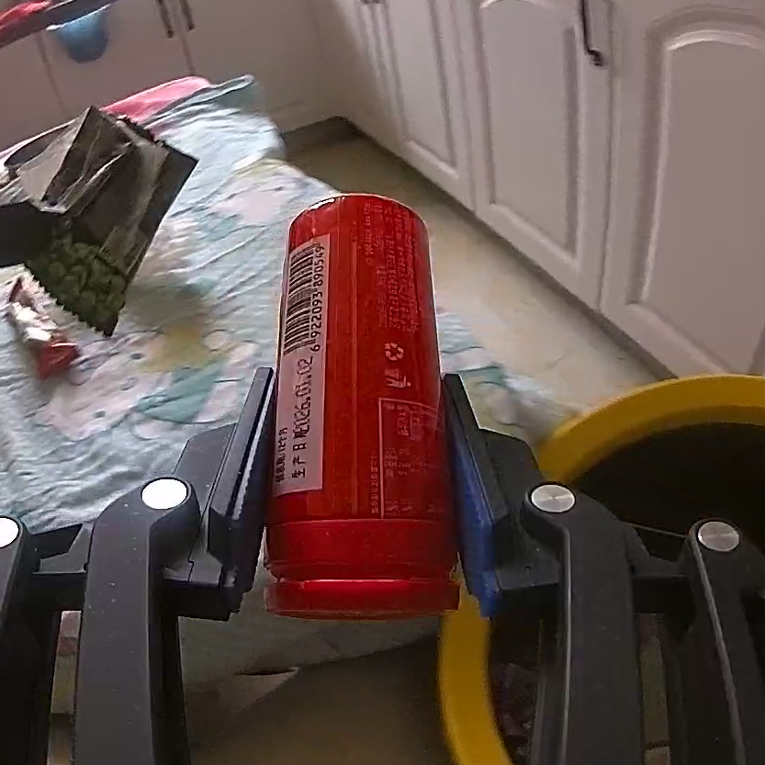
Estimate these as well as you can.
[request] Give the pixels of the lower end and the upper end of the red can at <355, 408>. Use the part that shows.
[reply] <361, 618> and <350, 195>
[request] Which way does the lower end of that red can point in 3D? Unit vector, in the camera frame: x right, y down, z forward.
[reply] x=0.05, y=0.91, z=-0.42
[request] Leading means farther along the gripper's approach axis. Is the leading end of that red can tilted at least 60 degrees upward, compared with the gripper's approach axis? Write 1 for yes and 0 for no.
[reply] 0
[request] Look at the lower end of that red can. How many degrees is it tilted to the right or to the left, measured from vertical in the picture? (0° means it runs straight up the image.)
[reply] to the right by 2 degrees
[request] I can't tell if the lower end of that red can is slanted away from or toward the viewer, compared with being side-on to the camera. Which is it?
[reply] toward the viewer
